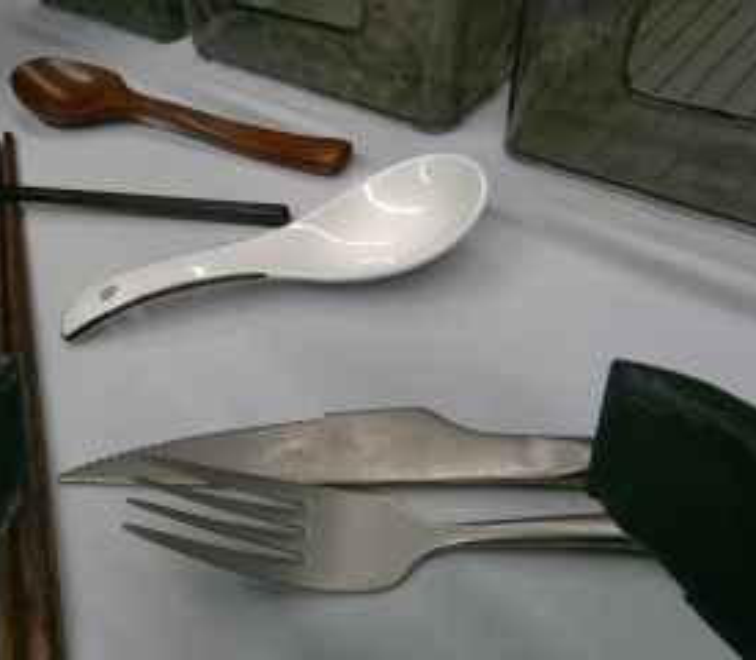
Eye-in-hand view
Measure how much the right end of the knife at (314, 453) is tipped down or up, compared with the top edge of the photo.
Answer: 1 degree up
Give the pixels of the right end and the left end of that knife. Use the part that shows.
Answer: (590, 445) and (60, 459)
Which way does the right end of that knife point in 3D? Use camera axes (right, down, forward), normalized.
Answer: x=1.00, y=-0.07, z=-0.01
